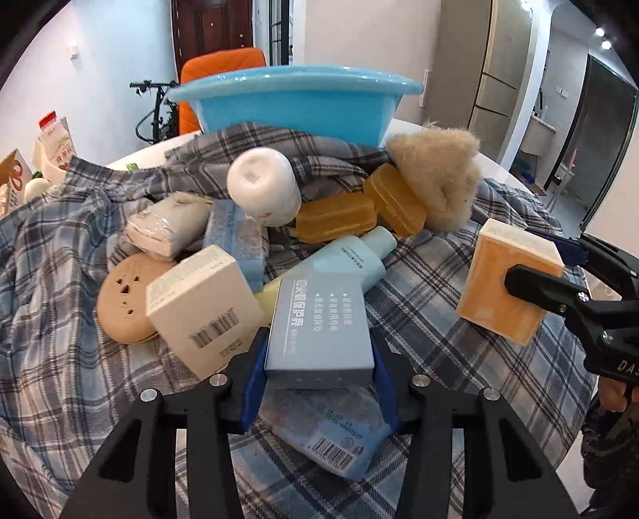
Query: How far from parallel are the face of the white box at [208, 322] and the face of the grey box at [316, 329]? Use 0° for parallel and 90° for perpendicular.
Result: 72 degrees.
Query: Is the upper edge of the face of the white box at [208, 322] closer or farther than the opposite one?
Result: Closer.
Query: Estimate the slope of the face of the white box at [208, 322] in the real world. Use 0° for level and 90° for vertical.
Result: 61 degrees.
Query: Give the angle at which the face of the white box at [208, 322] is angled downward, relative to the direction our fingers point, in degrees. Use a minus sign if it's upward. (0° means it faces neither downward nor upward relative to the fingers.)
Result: 1
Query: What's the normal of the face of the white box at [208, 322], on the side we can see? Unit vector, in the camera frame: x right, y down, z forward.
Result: (0.59, 0.20, -0.78)
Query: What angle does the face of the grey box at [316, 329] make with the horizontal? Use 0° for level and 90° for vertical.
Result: 12 degrees.
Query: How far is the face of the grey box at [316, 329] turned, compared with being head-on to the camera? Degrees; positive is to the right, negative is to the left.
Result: -2
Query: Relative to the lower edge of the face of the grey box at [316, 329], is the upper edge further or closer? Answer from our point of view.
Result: Further.
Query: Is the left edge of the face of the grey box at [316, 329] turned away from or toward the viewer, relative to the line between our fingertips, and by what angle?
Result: Away from the viewer by 2 degrees.
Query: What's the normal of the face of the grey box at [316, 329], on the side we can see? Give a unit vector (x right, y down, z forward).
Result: (-0.02, -0.78, -0.62)
